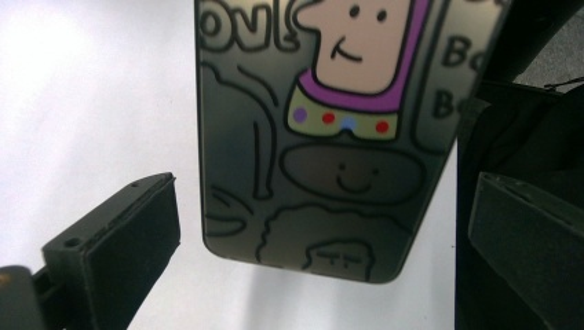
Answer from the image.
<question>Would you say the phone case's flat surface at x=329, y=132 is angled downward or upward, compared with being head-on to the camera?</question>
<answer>downward</answer>
